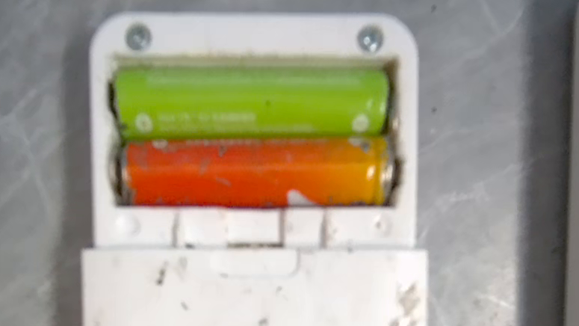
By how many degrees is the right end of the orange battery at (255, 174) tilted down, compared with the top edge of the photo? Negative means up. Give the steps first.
Ends: right (393, 172); left (116, 176)
Result: -1
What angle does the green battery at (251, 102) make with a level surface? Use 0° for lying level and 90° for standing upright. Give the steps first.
Ends: left (113, 104); right (389, 101)
Axis, right to left (right, down, forward): (-0.99, 0.01, -0.13)
Up: (0.13, -0.27, -0.95)
Result: 0°
